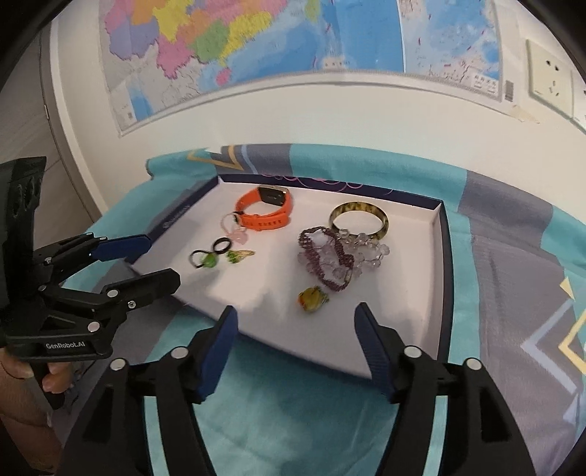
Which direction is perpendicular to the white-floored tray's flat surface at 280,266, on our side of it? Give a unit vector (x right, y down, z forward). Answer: x=-0.14, y=-0.72, z=-0.68
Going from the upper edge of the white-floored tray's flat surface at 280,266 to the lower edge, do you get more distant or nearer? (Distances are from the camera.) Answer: Nearer
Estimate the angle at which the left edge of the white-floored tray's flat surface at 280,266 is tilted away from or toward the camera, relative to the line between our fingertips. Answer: 8° away
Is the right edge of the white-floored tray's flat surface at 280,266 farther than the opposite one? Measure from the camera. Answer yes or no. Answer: No
